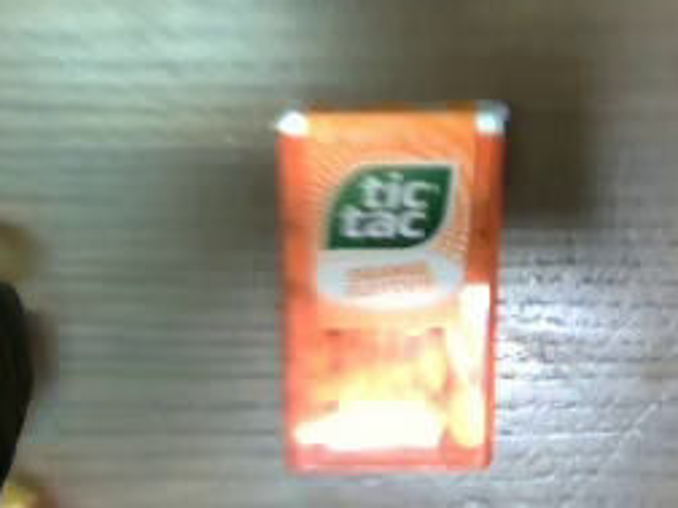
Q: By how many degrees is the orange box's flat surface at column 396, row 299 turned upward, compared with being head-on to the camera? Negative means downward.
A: -20
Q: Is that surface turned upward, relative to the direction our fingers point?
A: yes
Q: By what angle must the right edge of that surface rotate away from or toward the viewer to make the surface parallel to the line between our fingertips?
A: turn it toward the viewer by 6 deg
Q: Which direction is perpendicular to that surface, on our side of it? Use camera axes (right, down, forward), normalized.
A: x=-0.01, y=0.30, z=-0.96
